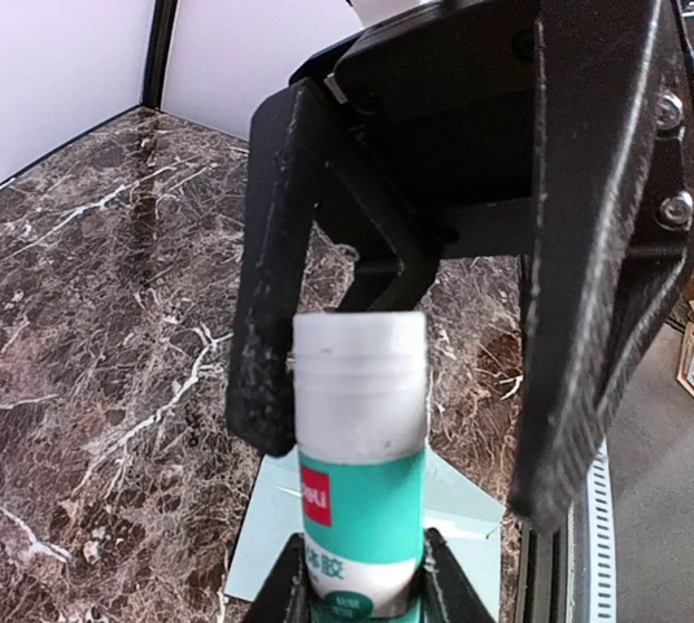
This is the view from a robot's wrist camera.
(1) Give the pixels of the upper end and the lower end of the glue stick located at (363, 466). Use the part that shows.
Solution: (363, 313) and (363, 619)
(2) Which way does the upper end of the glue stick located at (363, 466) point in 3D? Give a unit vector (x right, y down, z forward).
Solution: x=0.00, y=-1.00, z=0.01
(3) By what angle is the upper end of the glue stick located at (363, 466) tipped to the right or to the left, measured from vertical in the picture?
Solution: 0°.
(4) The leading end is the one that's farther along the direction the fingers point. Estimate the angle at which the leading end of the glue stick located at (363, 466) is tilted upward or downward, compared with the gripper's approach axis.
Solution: Upward by 66°.
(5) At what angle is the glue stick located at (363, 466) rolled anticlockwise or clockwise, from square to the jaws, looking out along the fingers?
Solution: Clockwise by 1°.
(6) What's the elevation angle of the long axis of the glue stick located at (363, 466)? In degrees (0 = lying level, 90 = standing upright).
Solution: 41°.
